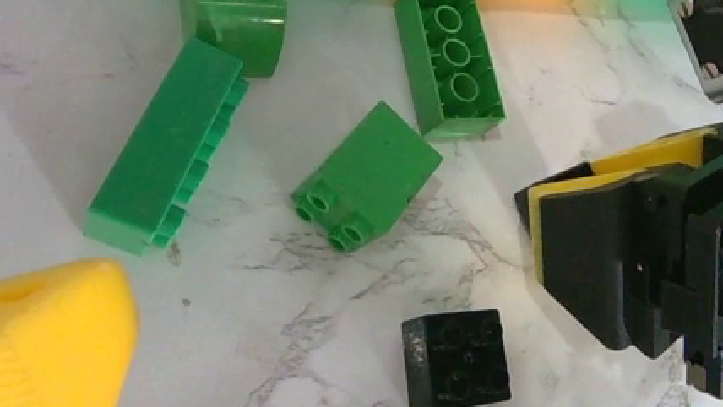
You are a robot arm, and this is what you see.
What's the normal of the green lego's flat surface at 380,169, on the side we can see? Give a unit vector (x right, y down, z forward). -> (0.36, -0.25, -0.90)
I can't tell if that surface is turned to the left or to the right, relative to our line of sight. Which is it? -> Right.
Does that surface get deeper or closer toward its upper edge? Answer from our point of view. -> Deeper.
